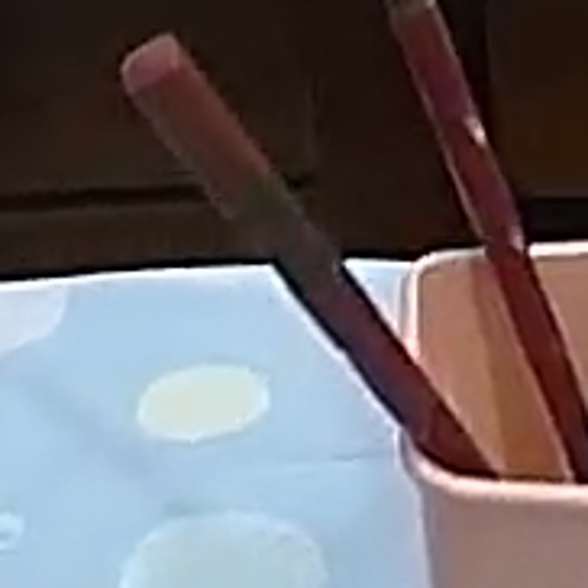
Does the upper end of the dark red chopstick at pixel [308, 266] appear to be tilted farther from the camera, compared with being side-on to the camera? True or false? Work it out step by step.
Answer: Ends: upper [136, 47]; lower [478, 487]
Axis, lower to upper (right, down, forward): x=-0.46, y=-0.58, z=-0.68
Result: false
